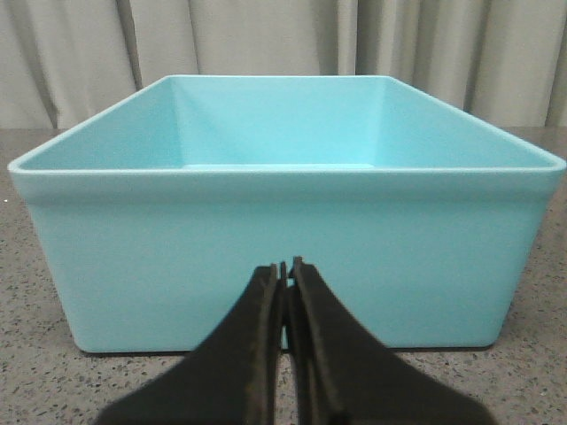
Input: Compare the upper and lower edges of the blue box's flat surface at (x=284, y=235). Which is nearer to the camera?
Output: The upper edge
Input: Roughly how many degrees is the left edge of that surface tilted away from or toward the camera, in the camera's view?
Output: 2 degrees toward the camera
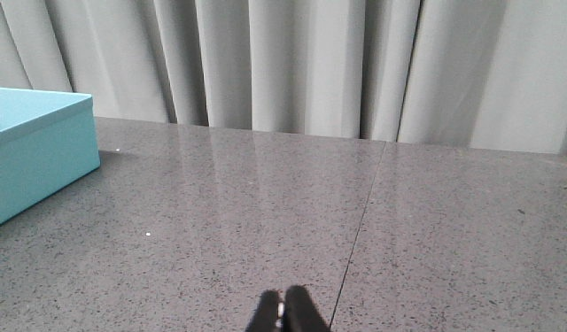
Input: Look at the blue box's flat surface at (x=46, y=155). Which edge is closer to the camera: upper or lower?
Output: The upper edge
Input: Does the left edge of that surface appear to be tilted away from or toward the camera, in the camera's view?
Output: Toward the camera
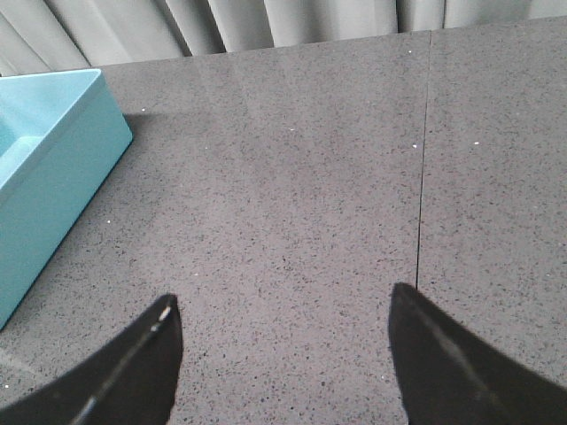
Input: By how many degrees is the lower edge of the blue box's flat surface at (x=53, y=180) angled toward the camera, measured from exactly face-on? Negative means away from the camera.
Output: -6
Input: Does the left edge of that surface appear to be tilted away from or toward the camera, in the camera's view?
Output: Toward the camera
